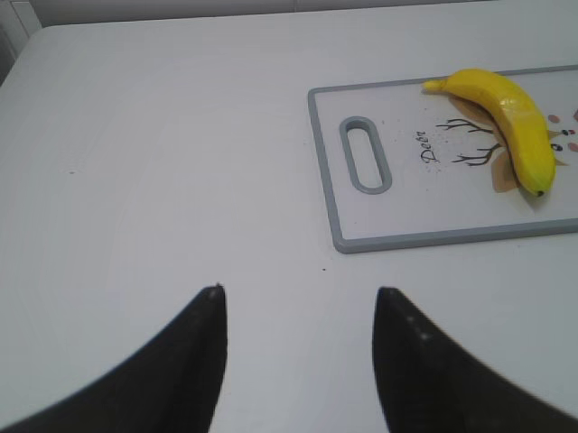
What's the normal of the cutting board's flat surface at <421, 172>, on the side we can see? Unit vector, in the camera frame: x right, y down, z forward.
(-0.05, -0.59, -0.80)
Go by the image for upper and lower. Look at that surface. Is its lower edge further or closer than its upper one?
closer
